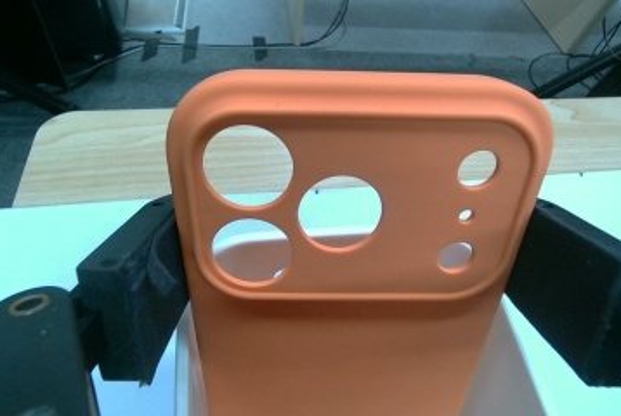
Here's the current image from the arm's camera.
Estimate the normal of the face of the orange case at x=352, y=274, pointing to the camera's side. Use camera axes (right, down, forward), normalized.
x=0.03, y=0.43, z=-0.90
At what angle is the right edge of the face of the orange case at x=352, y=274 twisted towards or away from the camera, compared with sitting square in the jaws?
away by 1 degree
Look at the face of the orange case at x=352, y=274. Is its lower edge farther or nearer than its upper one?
farther
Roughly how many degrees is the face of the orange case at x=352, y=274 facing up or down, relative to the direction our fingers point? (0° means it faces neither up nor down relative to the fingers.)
down by 8 degrees
